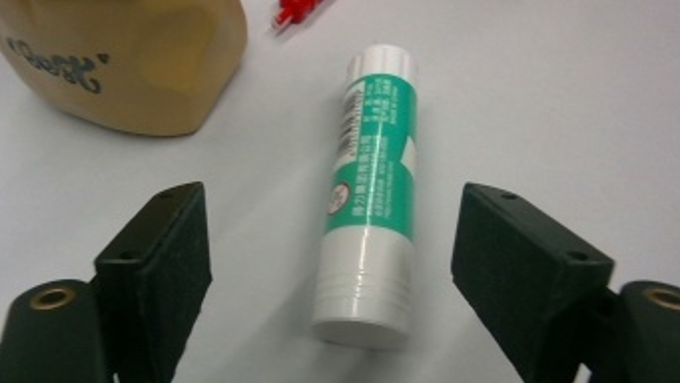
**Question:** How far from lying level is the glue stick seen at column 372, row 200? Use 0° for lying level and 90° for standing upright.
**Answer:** 3°

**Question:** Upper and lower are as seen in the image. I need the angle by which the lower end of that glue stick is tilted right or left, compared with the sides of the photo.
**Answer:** 5° left

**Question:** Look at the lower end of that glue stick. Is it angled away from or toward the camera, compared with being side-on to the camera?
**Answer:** toward the camera

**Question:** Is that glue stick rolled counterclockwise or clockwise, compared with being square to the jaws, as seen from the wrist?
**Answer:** clockwise

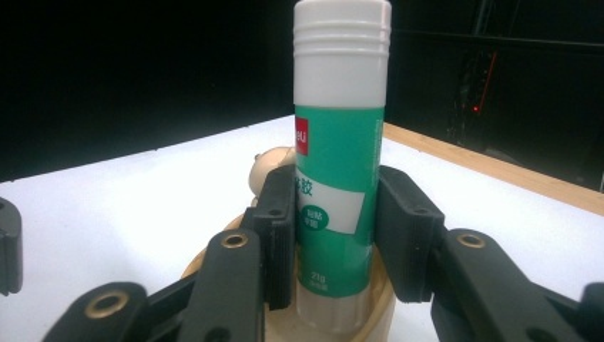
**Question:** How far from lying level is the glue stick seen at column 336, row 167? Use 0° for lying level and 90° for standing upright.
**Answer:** 78°

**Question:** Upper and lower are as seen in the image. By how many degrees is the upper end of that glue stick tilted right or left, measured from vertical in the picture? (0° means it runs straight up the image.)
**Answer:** 4° right

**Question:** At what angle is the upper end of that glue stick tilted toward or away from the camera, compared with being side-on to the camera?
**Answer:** 17° toward the camera

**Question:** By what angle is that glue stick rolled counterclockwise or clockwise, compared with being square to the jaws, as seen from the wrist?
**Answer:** 2° clockwise

